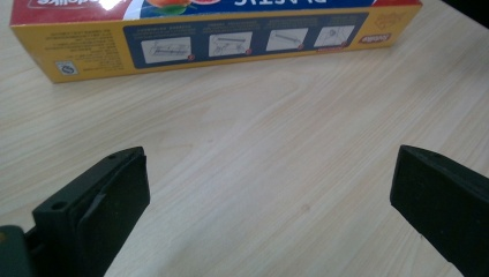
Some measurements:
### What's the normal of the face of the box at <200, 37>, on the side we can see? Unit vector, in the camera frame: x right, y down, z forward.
[0.30, 0.83, -0.46]

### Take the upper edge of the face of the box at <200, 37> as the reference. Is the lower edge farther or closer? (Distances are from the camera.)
Farther

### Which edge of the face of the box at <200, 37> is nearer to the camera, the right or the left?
Left

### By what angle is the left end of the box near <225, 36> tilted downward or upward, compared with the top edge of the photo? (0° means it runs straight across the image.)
Down by 4°

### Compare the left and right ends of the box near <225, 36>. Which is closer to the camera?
Left

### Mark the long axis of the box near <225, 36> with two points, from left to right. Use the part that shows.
<20, 49> and <417, 25>

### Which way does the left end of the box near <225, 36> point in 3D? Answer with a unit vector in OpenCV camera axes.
[-0.94, 0.18, -0.28]

